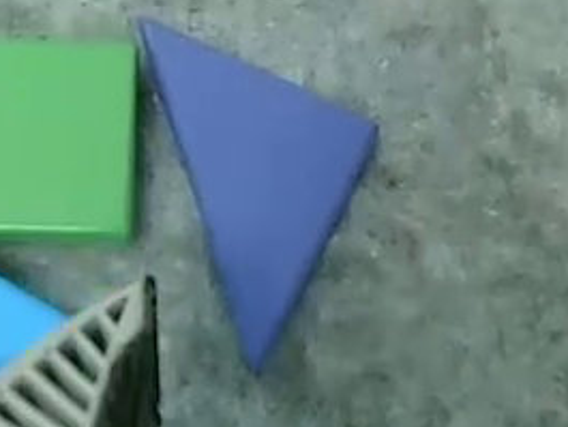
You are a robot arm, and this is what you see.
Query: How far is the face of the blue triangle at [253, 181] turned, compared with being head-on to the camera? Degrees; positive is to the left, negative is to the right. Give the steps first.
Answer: Normal (right, down, forward): x=0.06, y=-0.32, z=-0.95
Result: -2
